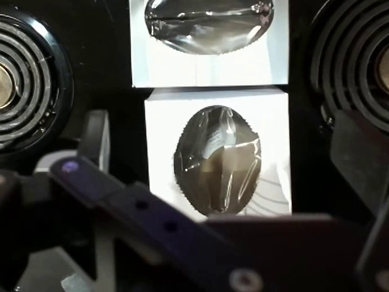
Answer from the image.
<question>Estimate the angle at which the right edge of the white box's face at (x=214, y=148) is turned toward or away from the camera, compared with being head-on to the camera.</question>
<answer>0 degrees</answer>
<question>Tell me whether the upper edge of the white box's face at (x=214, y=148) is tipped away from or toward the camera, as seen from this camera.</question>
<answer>toward the camera</answer>
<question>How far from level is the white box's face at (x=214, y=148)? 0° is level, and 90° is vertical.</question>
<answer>6 degrees</answer>
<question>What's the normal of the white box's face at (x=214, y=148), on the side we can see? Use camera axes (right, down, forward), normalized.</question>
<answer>[-0.05, 0.18, -0.98]</answer>
